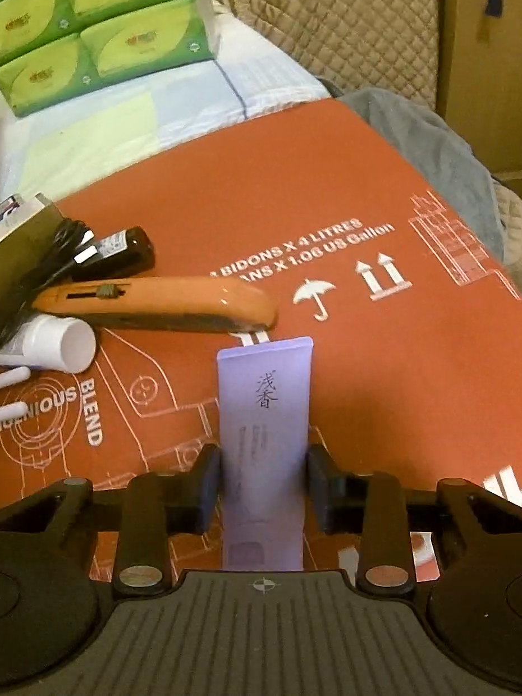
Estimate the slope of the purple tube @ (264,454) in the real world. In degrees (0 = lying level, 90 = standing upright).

18°

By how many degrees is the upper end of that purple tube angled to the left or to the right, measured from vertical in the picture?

Right by 3°

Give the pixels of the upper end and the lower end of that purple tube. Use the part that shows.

(270,334) and (257,572)

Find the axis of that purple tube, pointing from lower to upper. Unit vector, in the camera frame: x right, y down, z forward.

[0.06, -0.99, 0.16]

